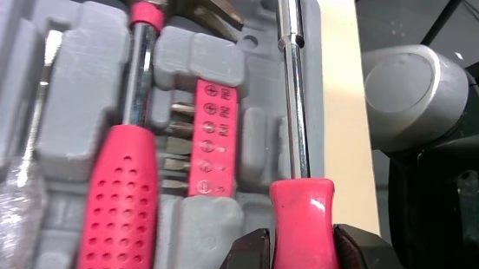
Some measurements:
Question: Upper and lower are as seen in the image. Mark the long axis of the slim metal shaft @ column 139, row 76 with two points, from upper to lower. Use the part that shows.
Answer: column 145, row 23 and column 134, row 125

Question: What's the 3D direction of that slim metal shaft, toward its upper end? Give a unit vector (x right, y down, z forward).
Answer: (0.03, -0.89, 0.46)

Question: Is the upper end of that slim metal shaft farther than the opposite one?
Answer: Yes

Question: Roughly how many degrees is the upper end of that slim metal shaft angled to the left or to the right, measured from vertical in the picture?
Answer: Right by 7°

